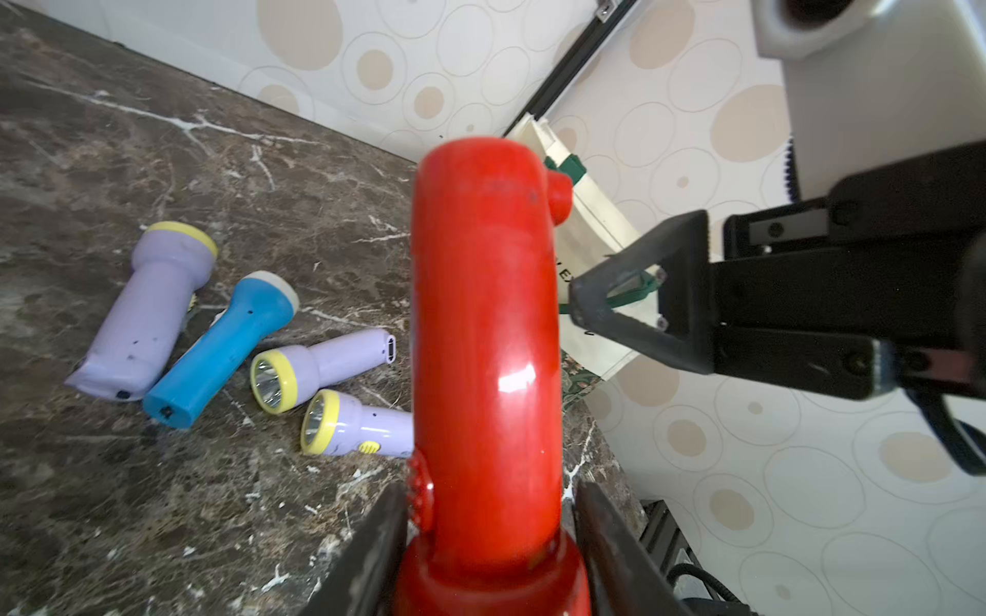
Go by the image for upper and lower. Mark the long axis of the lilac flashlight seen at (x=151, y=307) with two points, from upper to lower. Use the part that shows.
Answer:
(x=189, y=225) and (x=108, y=399)
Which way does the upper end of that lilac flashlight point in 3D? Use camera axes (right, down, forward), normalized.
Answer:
[-0.15, -0.81, 0.56]
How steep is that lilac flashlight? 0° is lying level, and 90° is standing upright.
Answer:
4 degrees
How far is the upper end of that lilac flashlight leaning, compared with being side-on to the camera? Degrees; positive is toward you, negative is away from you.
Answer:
-32
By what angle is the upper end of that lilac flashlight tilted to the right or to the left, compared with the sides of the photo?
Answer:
25 degrees to the right
